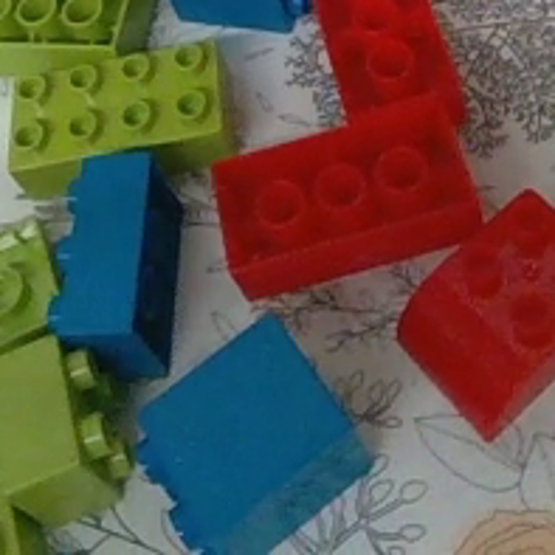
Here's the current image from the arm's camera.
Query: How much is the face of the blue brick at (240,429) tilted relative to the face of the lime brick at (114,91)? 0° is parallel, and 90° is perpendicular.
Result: 2 degrees
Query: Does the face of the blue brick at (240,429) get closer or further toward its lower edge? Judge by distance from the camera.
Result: closer
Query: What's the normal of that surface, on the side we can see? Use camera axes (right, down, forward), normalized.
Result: [-0.21, -0.33, -0.92]
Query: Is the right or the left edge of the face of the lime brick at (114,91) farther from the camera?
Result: the left edge
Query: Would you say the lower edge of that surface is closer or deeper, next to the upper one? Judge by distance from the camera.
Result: closer
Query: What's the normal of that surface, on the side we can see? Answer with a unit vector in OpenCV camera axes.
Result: [-0.20, -0.36, -0.91]
